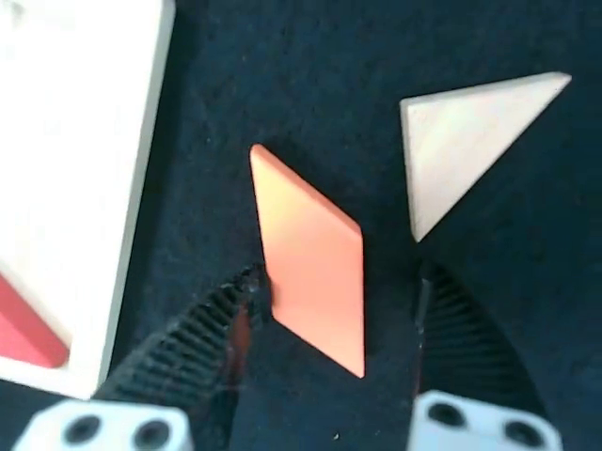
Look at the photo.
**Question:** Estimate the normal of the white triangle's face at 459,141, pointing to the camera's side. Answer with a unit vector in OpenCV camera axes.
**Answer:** x=-0.02, y=0.40, z=-0.91

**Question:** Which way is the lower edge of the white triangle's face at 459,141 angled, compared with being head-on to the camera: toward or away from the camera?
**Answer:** Away.

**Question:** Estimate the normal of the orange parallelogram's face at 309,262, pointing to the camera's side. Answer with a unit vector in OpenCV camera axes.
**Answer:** x=-0.29, y=0.49, z=-0.83

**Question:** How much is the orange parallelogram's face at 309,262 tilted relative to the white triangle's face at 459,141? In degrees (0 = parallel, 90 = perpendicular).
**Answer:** 17 deg.

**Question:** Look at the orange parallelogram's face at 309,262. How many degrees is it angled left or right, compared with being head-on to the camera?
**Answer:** 19 deg left.

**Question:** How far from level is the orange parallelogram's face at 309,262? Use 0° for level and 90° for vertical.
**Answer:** 18 deg.

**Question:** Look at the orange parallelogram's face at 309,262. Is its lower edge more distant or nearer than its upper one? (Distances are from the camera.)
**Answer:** More distant.

